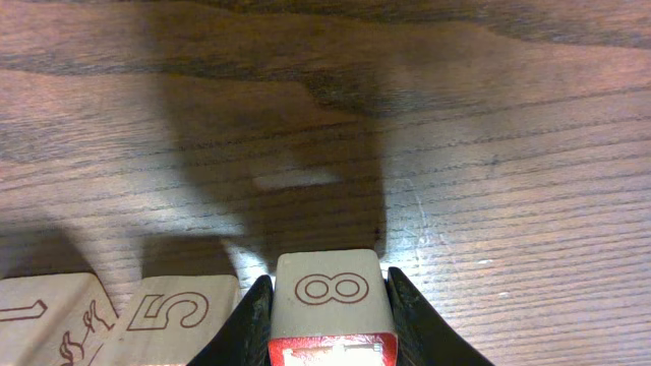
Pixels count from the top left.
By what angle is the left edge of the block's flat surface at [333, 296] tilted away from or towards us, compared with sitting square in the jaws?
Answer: 4 degrees away
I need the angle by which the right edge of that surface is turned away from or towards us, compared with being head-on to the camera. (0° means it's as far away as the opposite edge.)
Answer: 3 degrees towards
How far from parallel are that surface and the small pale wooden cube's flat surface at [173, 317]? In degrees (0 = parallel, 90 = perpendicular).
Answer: 7 degrees
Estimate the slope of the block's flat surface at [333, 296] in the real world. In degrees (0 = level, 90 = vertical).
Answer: 87 degrees
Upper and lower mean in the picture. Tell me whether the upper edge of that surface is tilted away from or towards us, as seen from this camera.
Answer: Away
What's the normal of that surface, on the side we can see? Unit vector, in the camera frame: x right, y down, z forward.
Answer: x=-0.06, y=-0.87, z=-0.50
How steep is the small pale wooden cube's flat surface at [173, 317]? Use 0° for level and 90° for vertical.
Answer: 81 degrees
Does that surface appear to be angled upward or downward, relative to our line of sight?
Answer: Up
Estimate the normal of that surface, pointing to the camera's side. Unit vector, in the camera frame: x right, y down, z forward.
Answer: x=0.01, y=-0.82, z=-0.57
